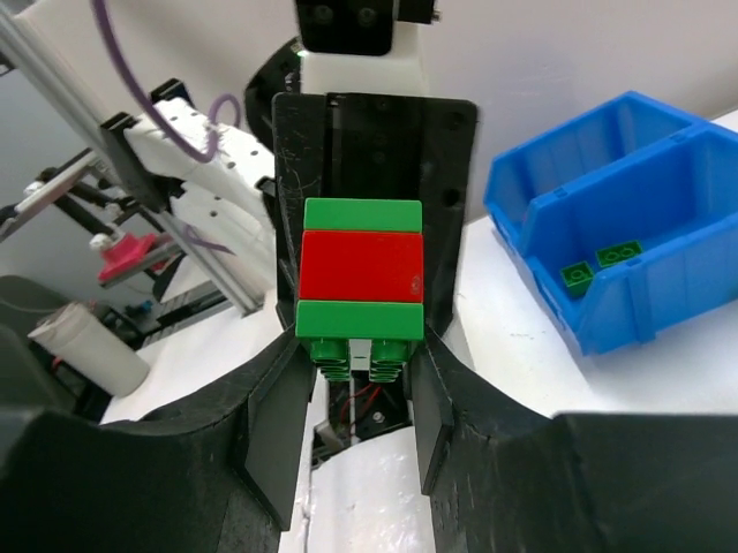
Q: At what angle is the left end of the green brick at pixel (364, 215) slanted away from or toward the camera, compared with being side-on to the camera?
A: 2 deg away
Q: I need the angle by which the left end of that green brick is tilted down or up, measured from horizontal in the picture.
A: 2 deg up
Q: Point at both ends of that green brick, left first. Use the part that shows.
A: (305, 213) and (422, 218)
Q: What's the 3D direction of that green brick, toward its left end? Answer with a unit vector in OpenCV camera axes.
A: [-1.00, -0.04, 0.01]
